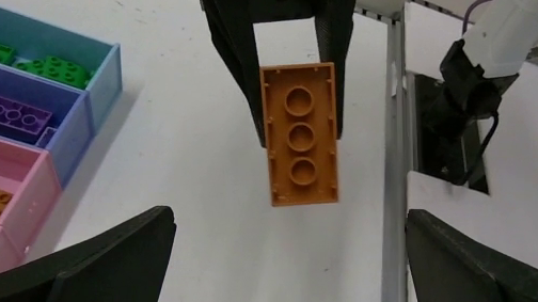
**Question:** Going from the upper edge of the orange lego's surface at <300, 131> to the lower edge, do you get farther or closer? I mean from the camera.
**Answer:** farther

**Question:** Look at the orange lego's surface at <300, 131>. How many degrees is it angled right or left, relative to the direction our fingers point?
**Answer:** 4° right

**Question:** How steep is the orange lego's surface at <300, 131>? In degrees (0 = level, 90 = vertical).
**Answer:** 50°

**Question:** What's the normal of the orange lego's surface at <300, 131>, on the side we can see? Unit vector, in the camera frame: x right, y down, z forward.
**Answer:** [-0.03, 0.23, -0.97]

